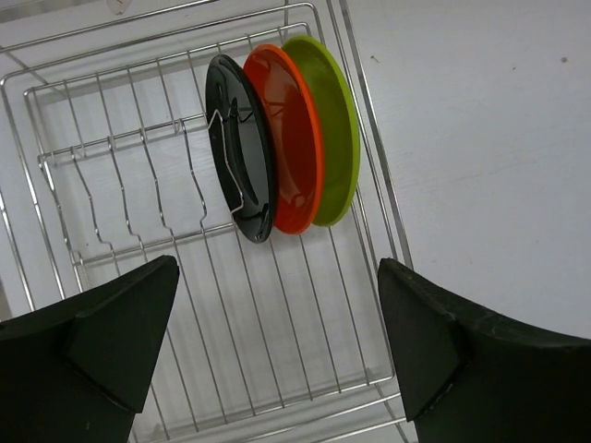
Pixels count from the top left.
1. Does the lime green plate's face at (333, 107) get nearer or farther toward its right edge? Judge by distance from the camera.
nearer
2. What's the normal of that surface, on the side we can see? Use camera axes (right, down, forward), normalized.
(-0.89, 0.21, -0.42)
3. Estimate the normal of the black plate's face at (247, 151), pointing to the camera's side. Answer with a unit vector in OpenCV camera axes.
(-0.88, 0.25, -0.40)
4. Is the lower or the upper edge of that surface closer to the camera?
upper
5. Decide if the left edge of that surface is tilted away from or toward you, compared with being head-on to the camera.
away
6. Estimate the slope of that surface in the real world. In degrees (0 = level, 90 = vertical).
70°
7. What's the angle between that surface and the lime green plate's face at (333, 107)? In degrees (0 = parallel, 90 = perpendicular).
2°
